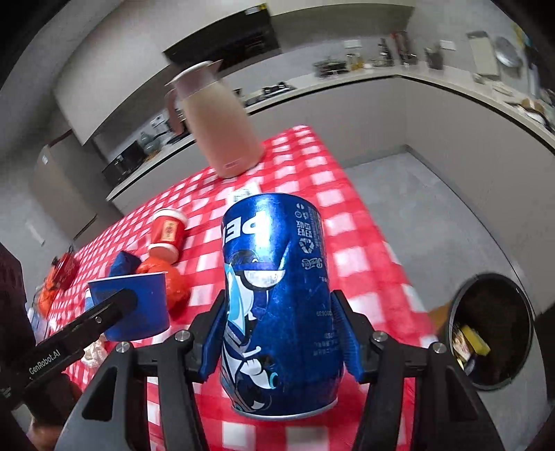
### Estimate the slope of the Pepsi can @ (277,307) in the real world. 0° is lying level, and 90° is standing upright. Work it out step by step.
Ends: upper (271,193); lower (285,419)
Axis, lower to upper (right, down, forward): [-0.06, -0.87, 0.50]
Up: [-0.37, -0.68, -0.64]
Result: 17 deg

